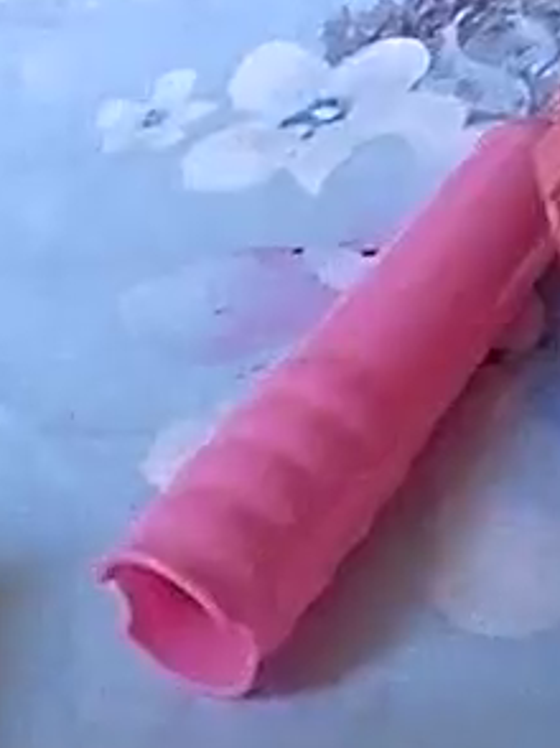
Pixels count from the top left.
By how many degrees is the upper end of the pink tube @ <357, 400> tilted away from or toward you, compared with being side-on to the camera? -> away from me by 41 degrees
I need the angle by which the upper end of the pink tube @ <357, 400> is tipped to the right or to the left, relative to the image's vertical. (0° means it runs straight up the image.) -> to the right by 39 degrees
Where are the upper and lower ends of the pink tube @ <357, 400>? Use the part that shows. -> <558, 143> and <148, 654>
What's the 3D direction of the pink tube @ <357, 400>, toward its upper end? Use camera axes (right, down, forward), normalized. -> (0.52, -0.60, 0.61)
